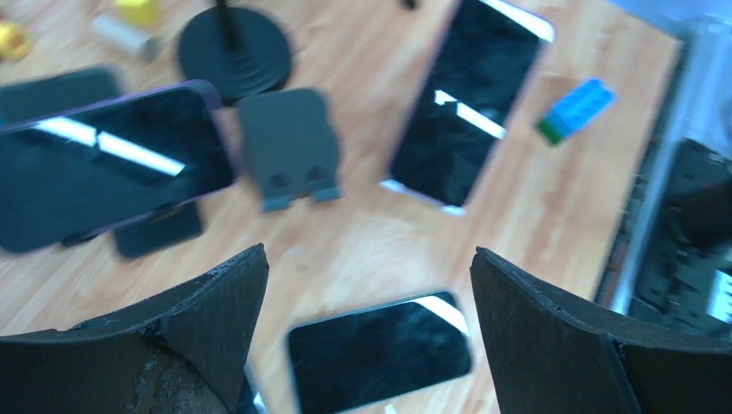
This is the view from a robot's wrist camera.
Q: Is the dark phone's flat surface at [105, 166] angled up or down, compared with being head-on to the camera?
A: Down
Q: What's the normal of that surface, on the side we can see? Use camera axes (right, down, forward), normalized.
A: [0.35, 0.25, -0.91]
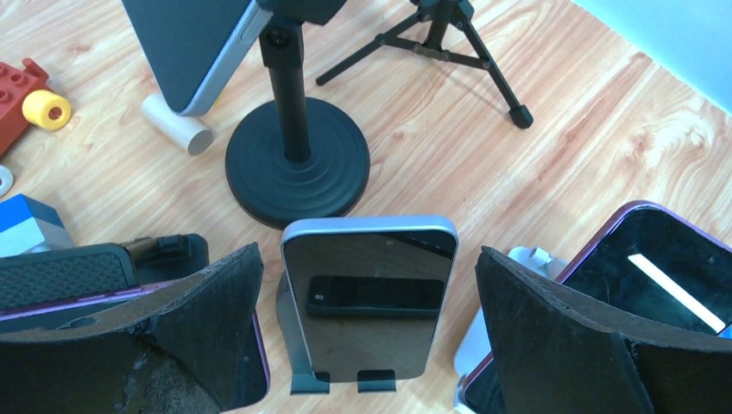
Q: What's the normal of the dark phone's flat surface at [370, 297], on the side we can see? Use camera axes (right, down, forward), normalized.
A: [0.04, 0.70, -0.72]
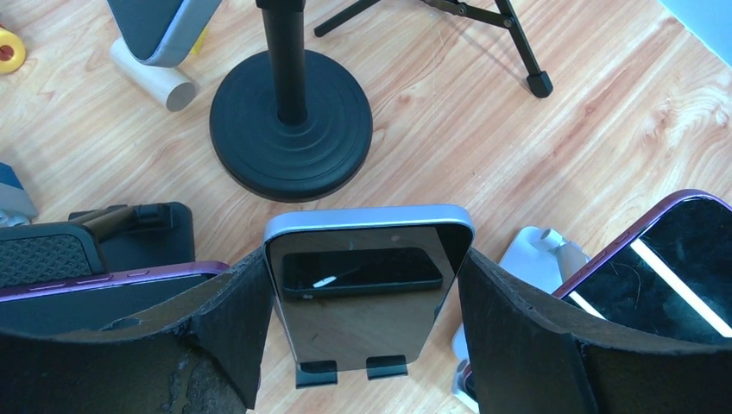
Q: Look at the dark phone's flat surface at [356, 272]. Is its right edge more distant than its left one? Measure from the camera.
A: Yes
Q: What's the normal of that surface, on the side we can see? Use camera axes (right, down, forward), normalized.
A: [0.09, 0.76, -0.65]
